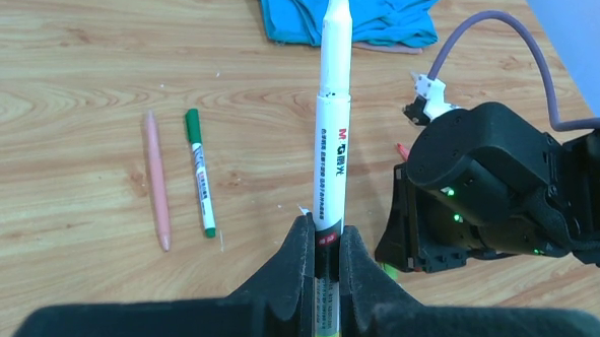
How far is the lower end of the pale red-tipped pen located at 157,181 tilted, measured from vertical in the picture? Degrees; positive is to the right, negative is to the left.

7

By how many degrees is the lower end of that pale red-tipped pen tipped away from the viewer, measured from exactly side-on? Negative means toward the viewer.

-22

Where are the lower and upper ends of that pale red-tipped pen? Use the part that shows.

166,251 and 149,111

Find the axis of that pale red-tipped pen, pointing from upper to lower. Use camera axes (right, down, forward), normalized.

(0.22, 0.92, -0.34)

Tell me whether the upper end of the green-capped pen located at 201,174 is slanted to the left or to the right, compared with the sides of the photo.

to the left

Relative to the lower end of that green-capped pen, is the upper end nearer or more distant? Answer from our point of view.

more distant

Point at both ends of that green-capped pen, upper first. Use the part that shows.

190,109 and 211,237

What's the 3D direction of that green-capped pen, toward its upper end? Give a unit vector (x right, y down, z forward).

(-0.23, -0.89, 0.39)

